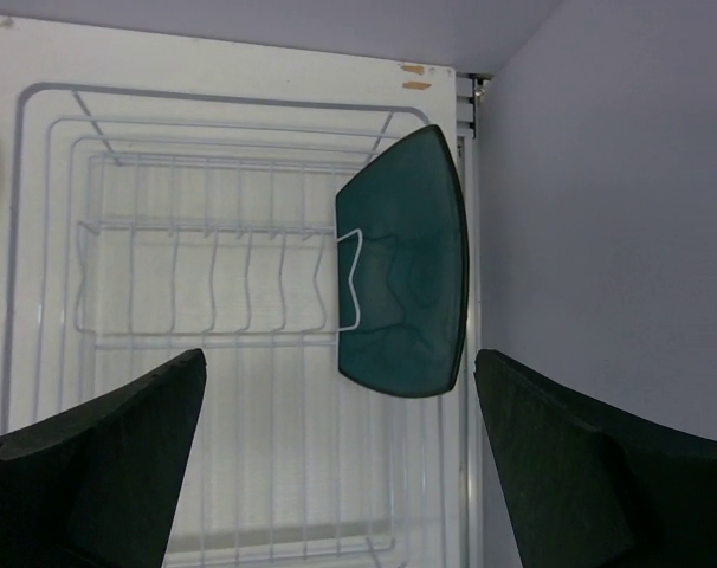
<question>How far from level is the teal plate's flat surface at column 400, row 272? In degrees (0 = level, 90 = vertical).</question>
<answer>76°</answer>
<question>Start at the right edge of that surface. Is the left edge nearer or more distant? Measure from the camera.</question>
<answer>more distant</answer>
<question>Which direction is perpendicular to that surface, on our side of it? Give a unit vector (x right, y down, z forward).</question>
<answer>x=-0.90, y=-0.03, z=-0.43</answer>
